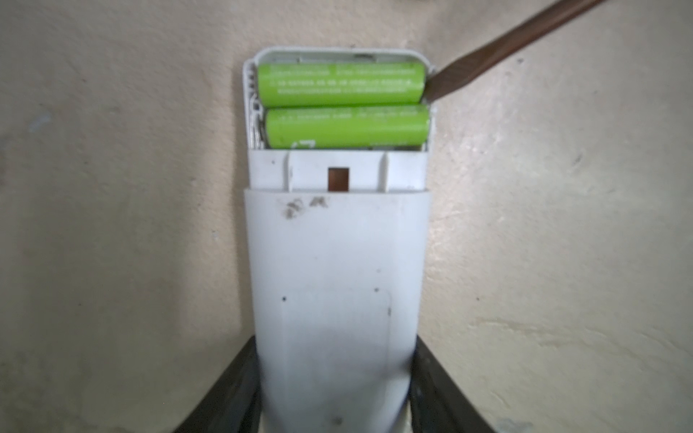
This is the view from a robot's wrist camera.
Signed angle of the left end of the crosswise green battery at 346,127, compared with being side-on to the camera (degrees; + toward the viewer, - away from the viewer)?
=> 3
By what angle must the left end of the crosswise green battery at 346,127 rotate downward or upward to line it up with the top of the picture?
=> turn it 2° upward
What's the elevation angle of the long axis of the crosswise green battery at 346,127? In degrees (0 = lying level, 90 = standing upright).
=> 3°
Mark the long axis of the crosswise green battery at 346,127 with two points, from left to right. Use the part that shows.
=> 265,130 and 429,125
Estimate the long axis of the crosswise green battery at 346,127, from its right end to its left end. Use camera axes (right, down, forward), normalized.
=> (-1.00, 0.03, -0.05)
